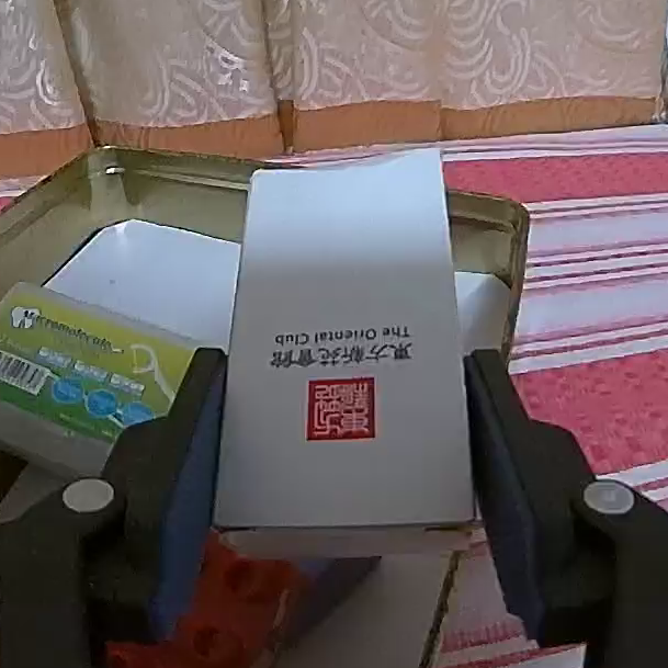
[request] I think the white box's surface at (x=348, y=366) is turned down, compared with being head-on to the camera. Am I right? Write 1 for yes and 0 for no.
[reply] 0
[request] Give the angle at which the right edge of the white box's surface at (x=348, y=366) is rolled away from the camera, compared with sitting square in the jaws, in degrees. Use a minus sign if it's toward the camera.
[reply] -9
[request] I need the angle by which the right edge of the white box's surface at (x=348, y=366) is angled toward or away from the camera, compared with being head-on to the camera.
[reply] 9 degrees toward
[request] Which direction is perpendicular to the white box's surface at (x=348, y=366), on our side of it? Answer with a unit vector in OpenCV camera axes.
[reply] x=-0.16, y=-0.47, z=-0.87
